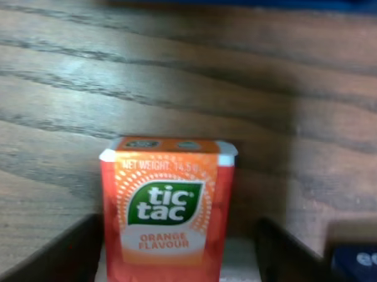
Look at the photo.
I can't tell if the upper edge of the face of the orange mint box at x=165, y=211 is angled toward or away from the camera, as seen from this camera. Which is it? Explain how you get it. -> Normal (right, down, forward): x=0.06, y=0.30, z=-0.95
Result: Toward
